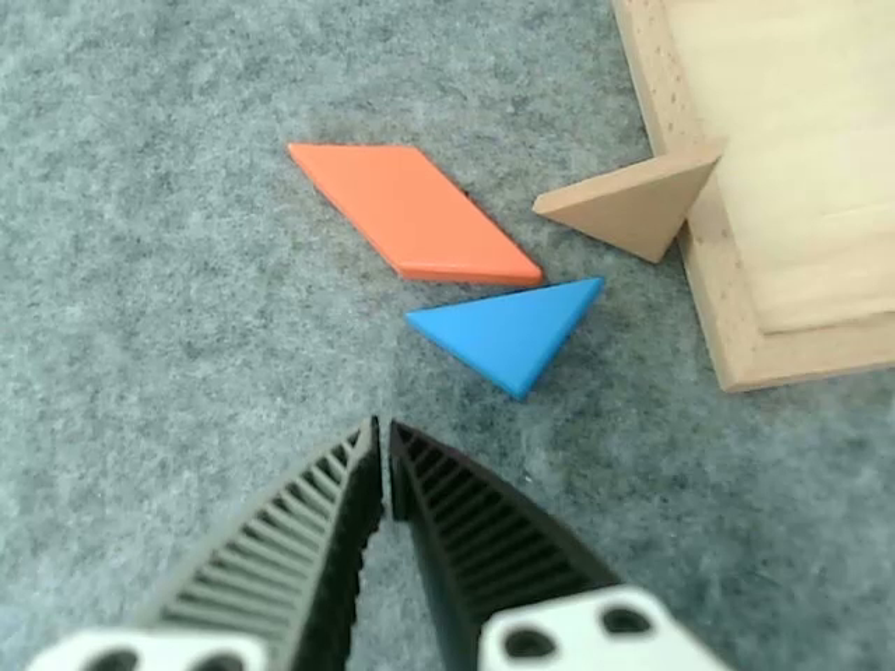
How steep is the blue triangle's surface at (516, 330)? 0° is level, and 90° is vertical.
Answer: 2 degrees
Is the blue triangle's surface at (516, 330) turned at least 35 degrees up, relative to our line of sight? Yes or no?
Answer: no
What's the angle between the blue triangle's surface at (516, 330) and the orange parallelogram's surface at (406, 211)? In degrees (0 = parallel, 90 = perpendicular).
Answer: 1 degree
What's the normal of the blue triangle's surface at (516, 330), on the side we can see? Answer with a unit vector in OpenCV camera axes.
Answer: [-0.07, -0.29, -0.95]
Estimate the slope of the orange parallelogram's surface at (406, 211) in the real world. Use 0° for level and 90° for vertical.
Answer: 2 degrees
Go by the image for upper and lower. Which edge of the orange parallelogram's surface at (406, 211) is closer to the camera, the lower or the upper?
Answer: lower
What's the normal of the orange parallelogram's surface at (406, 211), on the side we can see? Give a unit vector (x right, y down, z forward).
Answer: [-0.06, -0.28, -0.96]
